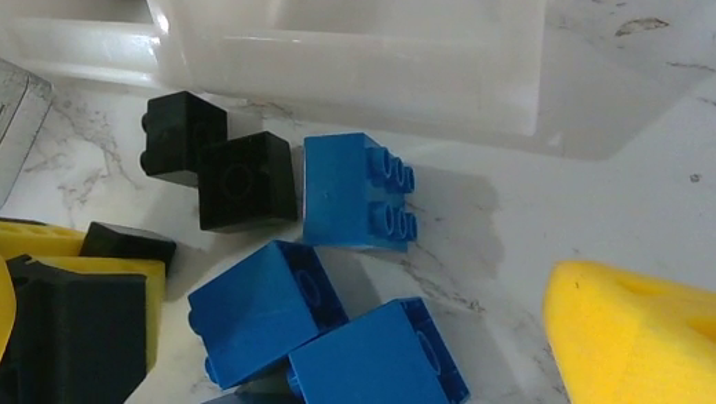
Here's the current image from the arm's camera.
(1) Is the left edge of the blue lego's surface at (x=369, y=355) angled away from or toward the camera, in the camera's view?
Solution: Away
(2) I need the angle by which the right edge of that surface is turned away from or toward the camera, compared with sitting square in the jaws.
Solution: 24° toward
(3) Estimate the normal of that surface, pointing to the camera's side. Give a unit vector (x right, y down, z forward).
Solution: [-0.28, -0.11, -0.95]
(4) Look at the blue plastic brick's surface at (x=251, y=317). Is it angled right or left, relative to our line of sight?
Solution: Left
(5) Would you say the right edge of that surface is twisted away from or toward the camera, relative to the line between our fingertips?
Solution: Toward
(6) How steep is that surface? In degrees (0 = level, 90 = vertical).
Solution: 2°
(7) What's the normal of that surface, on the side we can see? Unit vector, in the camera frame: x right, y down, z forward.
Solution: [-0.31, -0.13, -0.94]
